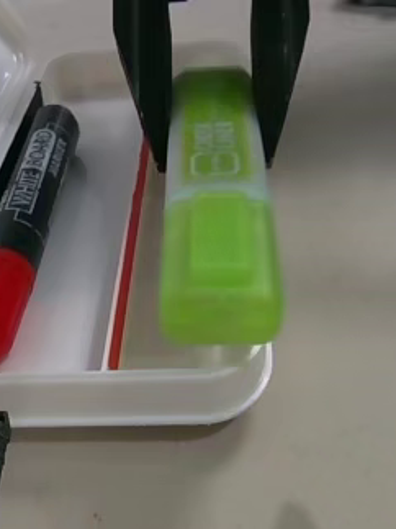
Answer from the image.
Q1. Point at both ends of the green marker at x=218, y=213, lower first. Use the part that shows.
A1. x=222, y=344 and x=213, y=70

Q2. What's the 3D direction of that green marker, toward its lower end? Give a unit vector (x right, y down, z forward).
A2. (0.00, 0.63, -0.77)

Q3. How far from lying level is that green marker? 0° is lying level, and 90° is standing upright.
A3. 0 degrees.

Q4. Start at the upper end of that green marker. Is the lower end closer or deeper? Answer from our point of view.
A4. Closer.

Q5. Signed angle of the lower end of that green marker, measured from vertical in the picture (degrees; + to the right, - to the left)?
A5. 2

